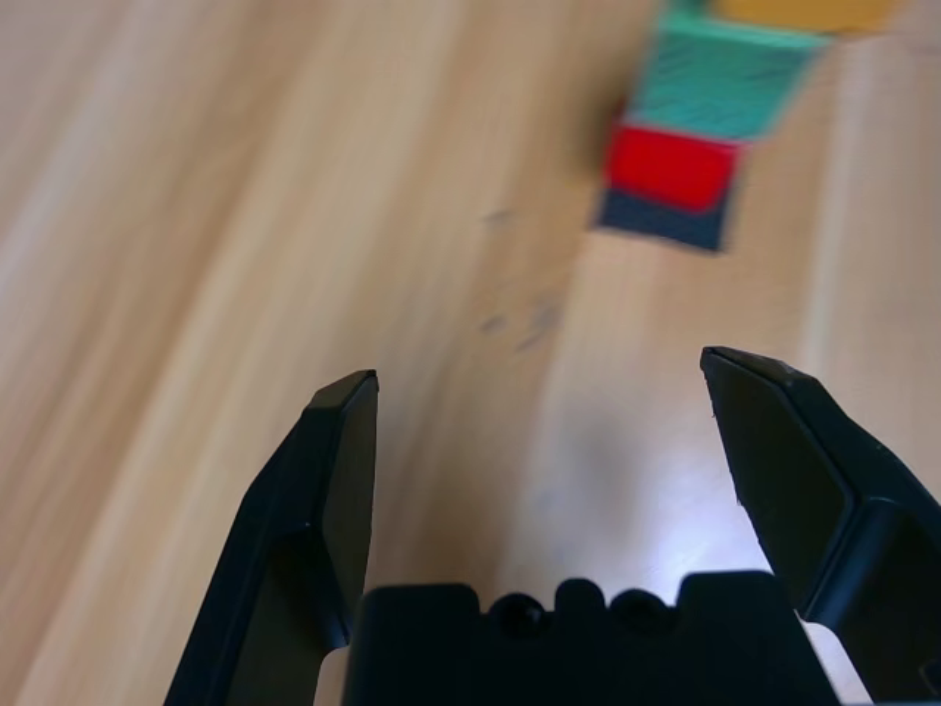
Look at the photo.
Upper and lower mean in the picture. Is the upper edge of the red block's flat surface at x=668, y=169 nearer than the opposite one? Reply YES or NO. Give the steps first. Normal (right, down, forward): (-0.39, 0.89, -0.22)
Result: YES
